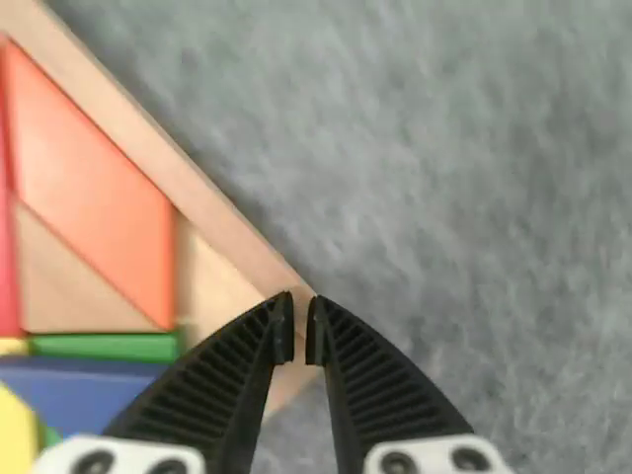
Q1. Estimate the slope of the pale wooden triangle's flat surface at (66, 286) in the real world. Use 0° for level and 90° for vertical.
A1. 1 deg

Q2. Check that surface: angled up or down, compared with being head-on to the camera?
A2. Down

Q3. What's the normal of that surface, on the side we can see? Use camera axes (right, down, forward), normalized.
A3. x=0.17, y=0.22, z=-0.96

